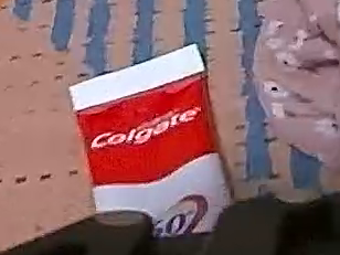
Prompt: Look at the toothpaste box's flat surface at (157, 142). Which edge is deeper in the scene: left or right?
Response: The left edge.

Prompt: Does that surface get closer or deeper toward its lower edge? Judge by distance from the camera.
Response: Closer.

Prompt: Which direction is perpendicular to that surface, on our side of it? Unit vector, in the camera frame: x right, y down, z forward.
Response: [-0.23, -0.77, -0.59]

